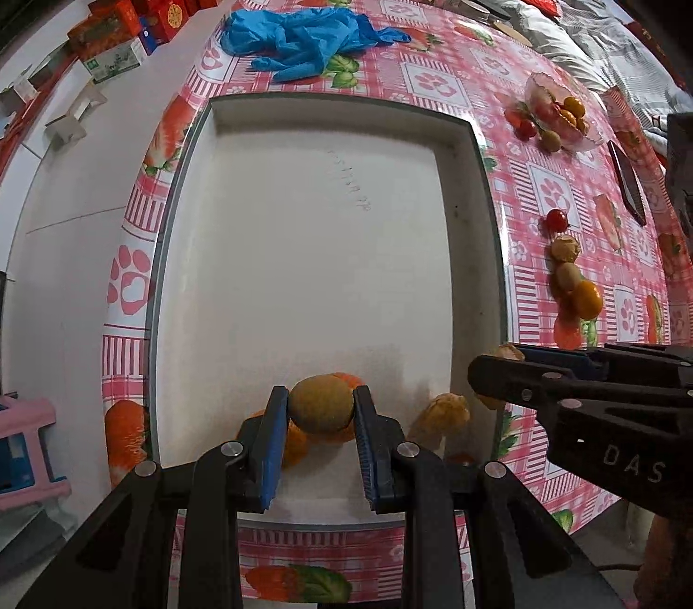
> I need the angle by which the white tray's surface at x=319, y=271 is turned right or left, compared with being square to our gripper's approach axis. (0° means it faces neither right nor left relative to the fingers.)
2° right.
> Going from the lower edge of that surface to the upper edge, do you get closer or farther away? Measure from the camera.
Farther away.
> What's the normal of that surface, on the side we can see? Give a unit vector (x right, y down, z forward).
[0.13, -0.16, -0.98]
